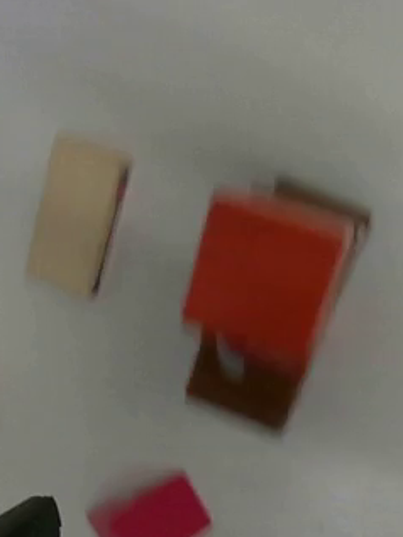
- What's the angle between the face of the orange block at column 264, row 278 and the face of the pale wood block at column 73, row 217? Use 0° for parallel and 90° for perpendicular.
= 4 degrees
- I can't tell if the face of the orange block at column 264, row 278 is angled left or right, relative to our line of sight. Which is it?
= left
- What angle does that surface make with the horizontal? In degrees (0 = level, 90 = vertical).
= 2 degrees
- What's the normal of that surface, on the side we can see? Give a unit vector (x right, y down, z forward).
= (-0.30, 0.09, -0.95)
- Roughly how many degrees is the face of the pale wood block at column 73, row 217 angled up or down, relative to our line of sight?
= down by 2 degrees
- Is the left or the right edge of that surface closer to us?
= right
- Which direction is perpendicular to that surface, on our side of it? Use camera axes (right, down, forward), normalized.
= (-0.24, 0.08, -0.97)
